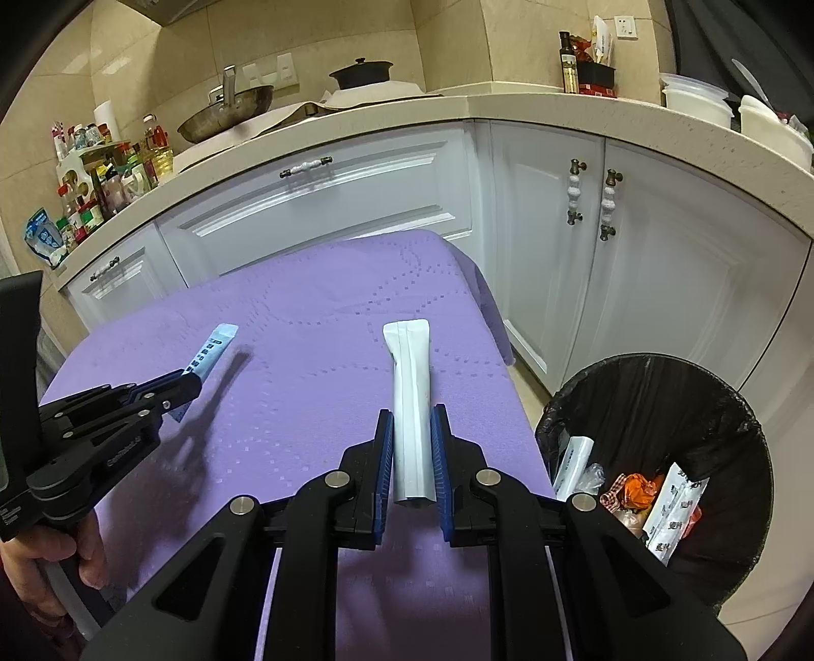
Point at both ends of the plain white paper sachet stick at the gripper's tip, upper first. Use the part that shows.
column 408, row 320 and column 415, row 505

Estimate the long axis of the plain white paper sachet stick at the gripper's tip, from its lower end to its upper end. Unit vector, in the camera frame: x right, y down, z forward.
(-0.02, -0.63, 0.78)

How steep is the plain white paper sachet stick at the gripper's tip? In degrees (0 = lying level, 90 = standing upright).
2°

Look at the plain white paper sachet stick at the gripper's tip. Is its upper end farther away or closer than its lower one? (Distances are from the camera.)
farther away

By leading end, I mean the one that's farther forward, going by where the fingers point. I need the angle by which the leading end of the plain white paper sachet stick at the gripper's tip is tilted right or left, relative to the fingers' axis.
left by 2°

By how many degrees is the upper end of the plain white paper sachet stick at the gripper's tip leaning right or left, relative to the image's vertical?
left by 2°

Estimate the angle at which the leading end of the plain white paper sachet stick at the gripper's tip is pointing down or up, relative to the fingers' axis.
up by 26°

